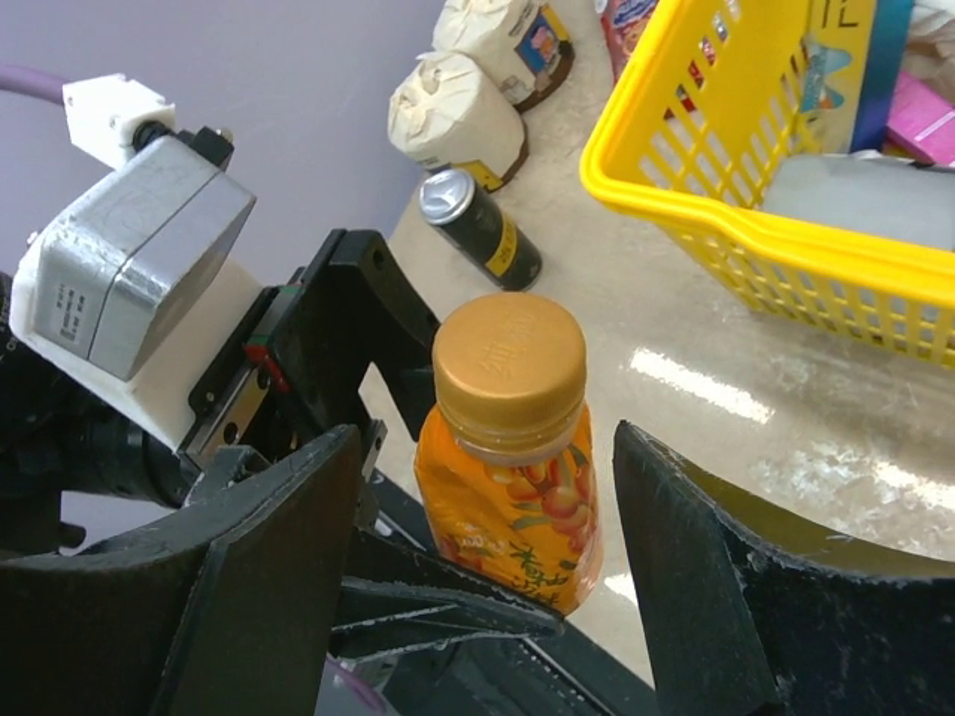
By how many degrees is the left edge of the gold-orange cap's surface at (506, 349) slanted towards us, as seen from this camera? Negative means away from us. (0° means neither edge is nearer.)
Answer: -3
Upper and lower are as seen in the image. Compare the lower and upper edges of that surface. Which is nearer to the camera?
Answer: Lower
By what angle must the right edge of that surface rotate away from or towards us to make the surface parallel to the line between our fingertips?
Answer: Turn it 3 degrees away from us
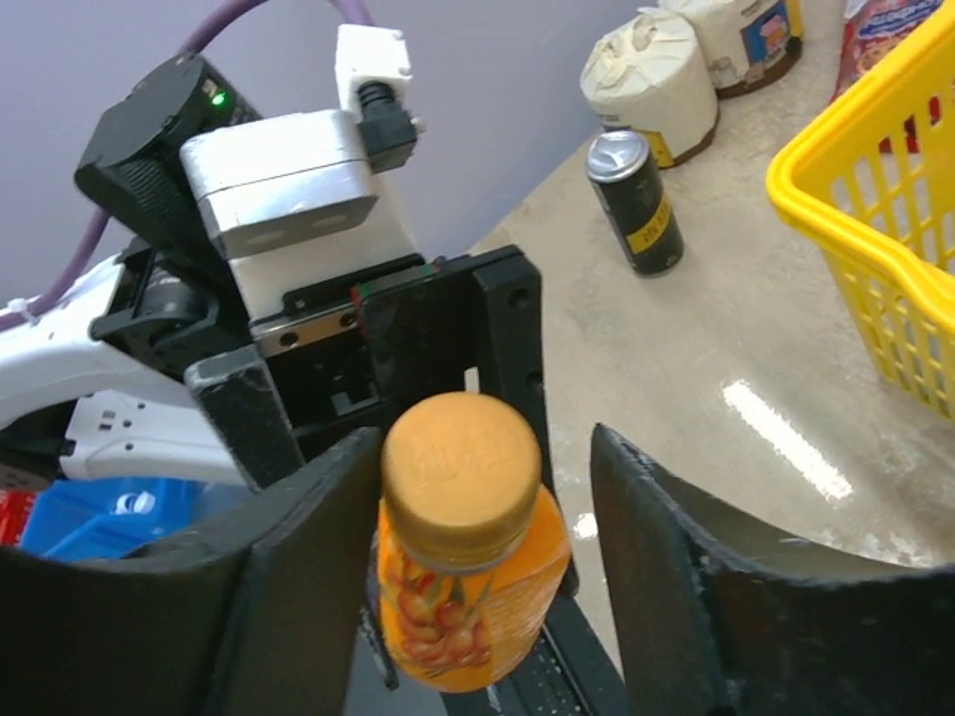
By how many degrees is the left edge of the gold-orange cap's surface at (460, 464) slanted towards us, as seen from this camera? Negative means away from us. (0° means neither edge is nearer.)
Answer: -1
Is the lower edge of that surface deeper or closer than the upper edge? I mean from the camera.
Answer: Closer
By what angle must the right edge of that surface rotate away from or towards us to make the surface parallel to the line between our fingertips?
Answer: Turn it 1 degree towards us
